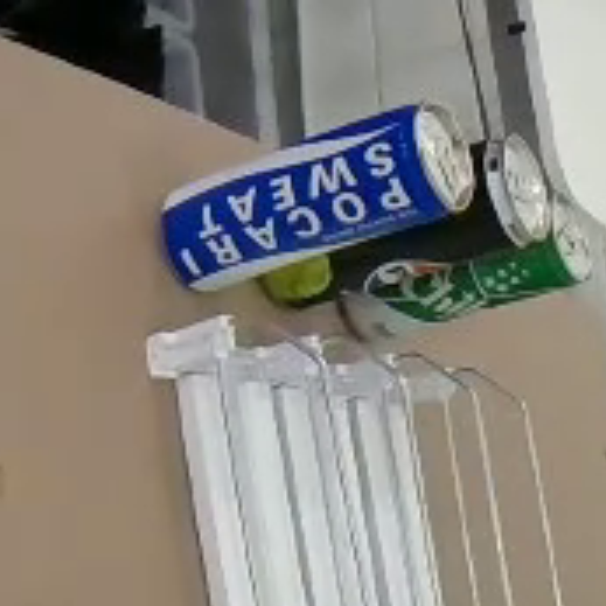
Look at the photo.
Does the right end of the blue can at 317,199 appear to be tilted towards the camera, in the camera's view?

yes

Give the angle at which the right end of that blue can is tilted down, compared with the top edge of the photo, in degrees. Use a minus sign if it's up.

-19

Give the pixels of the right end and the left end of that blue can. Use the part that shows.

469,150 and 167,255

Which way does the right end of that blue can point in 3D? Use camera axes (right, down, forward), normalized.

x=0.86, y=-0.27, z=-0.43

